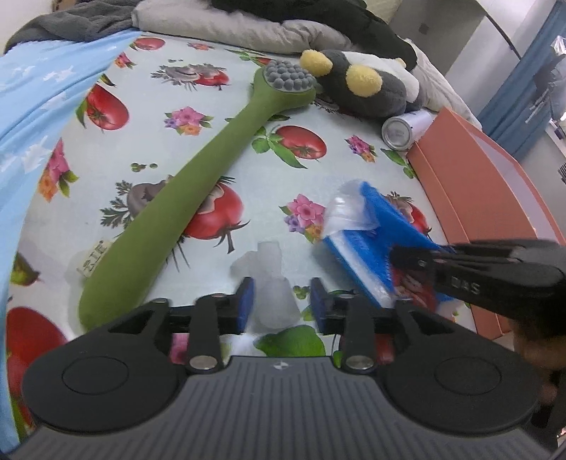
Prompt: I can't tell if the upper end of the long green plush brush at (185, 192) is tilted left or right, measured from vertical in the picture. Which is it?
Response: right

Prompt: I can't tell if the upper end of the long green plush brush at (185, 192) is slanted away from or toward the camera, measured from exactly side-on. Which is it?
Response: away

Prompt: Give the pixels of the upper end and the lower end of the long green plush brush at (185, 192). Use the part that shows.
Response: (304, 68) and (90, 332)

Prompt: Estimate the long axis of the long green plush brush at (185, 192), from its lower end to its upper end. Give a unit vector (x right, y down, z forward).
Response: (0.28, -0.71, 0.64)

